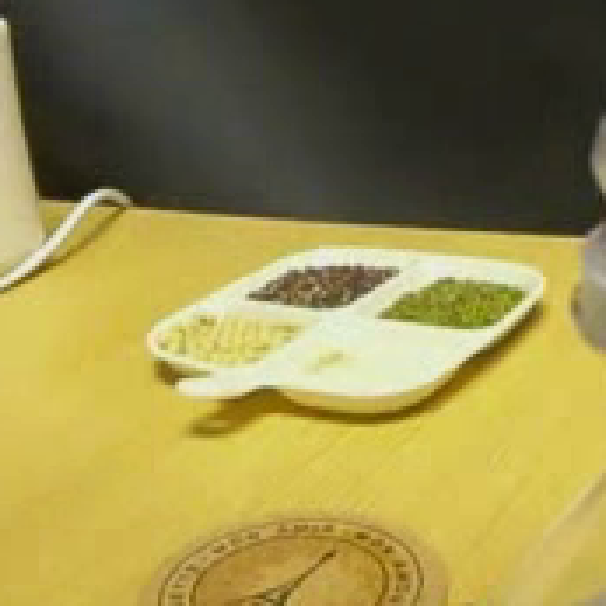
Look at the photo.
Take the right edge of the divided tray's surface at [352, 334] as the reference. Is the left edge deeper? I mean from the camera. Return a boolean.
True
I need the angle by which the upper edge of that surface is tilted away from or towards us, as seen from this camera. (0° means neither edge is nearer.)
Away by 69 degrees
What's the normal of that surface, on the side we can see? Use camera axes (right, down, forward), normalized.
(-0.14, -0.93, -0.33)
